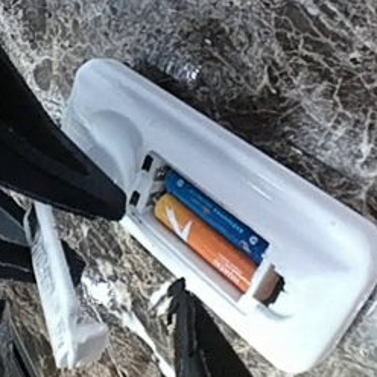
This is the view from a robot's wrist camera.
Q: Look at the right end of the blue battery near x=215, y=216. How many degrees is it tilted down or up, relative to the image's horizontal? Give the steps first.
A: Ends: right x=265, y=255; left x=165, y=176
Result: 38 deg down
